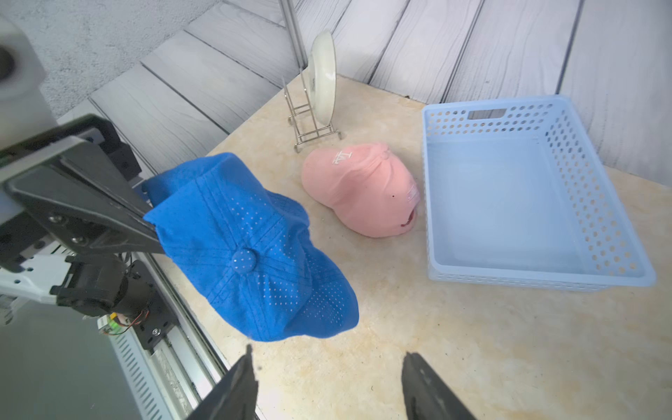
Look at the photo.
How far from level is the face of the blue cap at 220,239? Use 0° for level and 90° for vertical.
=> 37°
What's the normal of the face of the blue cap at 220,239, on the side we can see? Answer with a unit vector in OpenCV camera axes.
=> [0.12, 0.01, -0.99]
